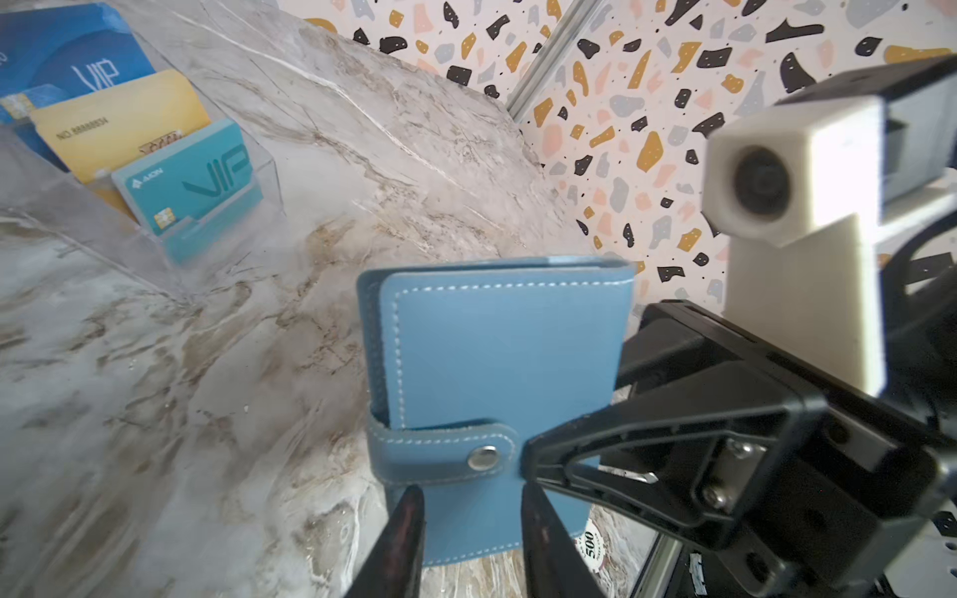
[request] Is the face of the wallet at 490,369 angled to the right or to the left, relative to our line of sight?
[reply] To the right.
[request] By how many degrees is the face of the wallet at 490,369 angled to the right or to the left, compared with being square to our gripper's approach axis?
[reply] To the right by 10 deg.
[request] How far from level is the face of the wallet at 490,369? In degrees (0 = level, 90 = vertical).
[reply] 59 deg.
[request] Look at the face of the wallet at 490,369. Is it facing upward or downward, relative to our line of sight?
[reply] Downward.
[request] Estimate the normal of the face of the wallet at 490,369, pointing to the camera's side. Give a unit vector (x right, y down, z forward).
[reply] [0.21, 0.35, -0.91]
